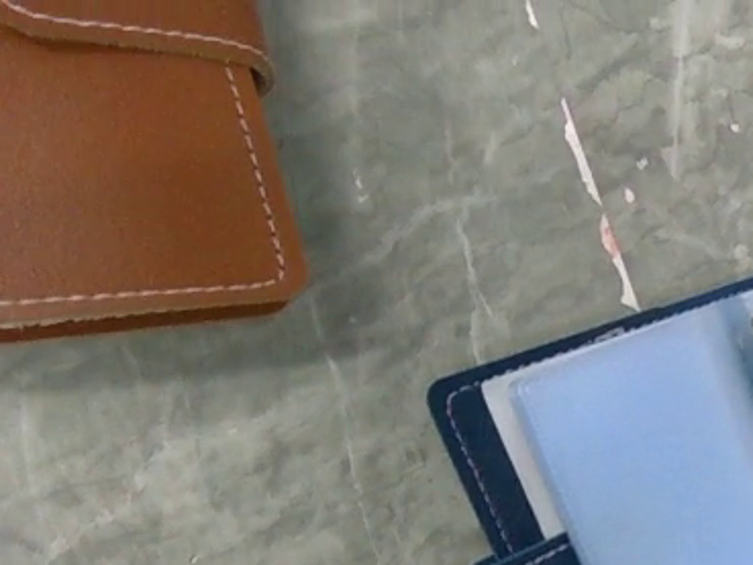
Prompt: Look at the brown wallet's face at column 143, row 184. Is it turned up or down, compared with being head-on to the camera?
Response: Up.

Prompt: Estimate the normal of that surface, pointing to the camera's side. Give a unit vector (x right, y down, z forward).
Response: (0.14, -0.18, -0.97)

